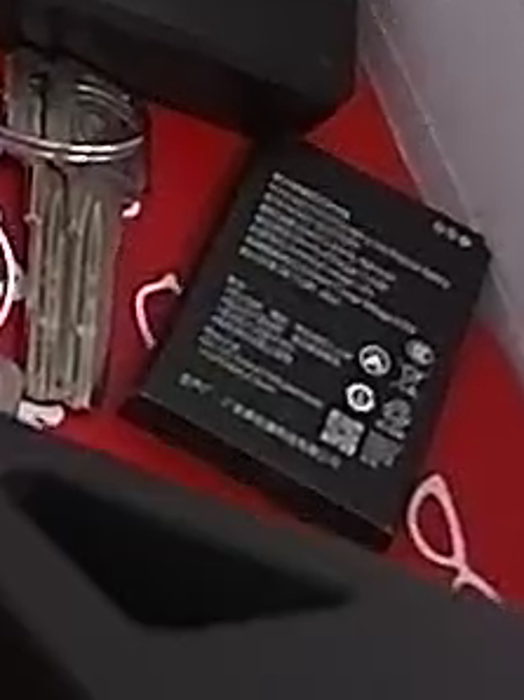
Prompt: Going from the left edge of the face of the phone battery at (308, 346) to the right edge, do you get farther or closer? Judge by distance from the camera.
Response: farther

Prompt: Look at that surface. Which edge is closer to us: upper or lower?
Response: lower

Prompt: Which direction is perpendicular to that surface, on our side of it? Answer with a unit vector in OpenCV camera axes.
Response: x=0.47, y=-0.40, z=-0.79

